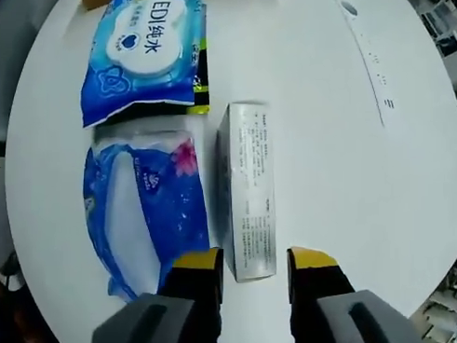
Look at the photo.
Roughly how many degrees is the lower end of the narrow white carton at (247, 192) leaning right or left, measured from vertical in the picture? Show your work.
Ends: lower (253, 281); upper (243, 102)
Result: right by 3°
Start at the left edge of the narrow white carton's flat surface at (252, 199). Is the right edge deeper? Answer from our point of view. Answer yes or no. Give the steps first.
Normal (right, down, forward): x=0.17, y=-0.07, z=-0.98
Result: yes
